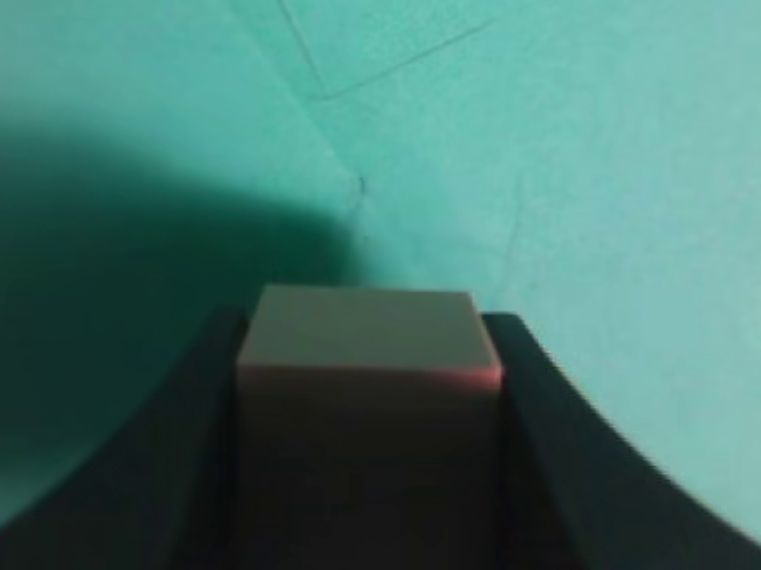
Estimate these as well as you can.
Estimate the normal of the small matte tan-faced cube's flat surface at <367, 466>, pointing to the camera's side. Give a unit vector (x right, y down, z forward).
(0.09, 0.33, -0.94)
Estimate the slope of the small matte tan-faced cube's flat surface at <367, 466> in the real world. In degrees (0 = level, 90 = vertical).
2 degrees
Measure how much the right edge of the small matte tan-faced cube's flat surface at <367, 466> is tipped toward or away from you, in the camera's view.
away by 5 degrees
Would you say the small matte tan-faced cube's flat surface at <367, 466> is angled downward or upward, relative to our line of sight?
down
